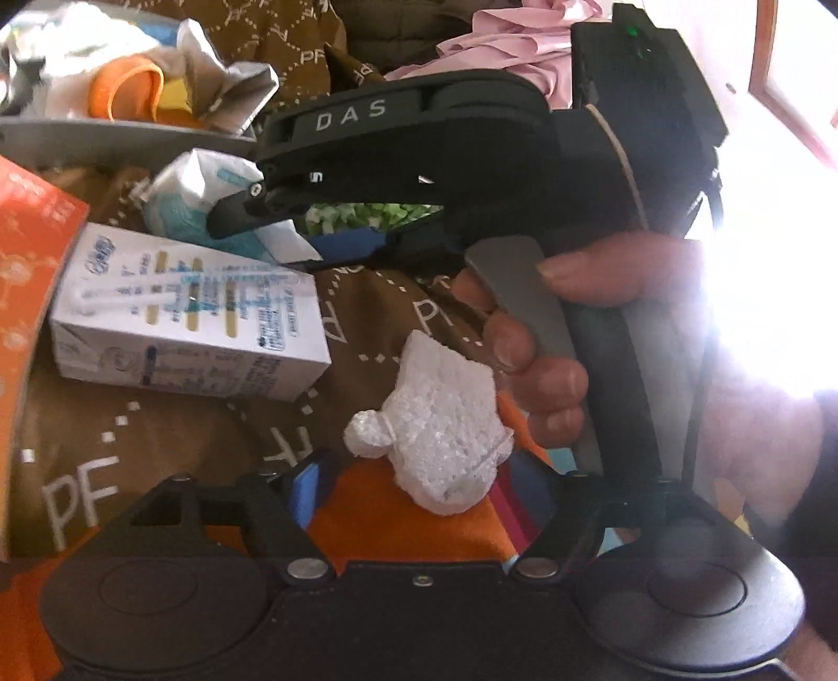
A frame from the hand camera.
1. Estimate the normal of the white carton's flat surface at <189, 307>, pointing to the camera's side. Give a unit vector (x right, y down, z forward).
[0.63, -0.54, -0.56]
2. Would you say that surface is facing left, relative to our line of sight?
no
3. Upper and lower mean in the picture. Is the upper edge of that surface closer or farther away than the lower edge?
farther away
